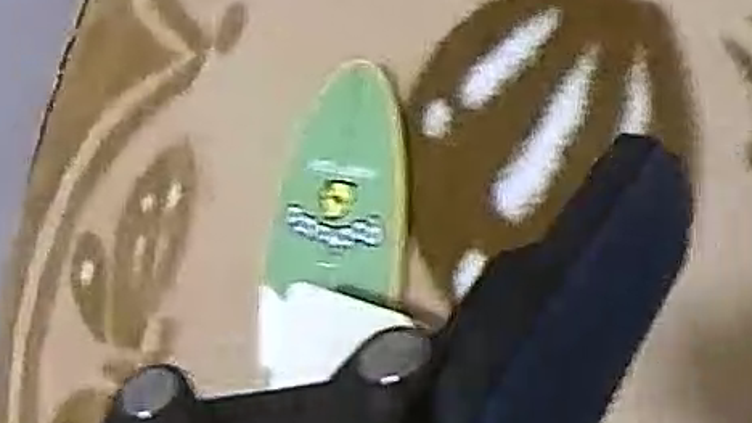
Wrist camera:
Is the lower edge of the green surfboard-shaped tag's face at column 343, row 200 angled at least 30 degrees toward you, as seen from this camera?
No
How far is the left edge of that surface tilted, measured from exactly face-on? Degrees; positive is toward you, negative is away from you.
-31
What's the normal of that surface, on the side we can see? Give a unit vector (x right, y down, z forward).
(-0.47, -0.28, -0.84)
